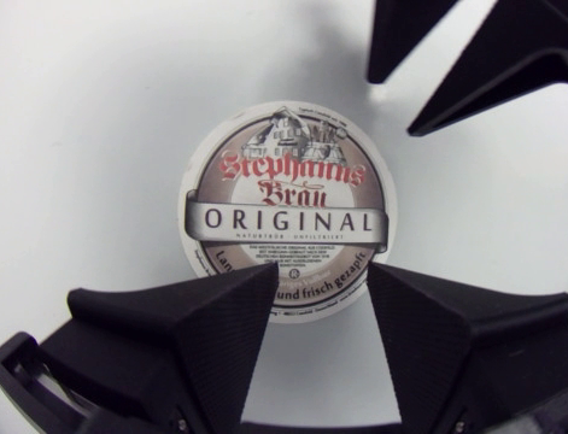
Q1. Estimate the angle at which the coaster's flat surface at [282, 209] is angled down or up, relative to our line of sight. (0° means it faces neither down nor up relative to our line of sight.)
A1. up by 2°

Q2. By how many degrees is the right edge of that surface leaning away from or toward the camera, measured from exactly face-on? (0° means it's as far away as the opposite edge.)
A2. away from the camera by 6°

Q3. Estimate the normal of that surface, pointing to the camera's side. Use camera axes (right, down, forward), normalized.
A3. x=0.11, y=-0.01, z=-0.99

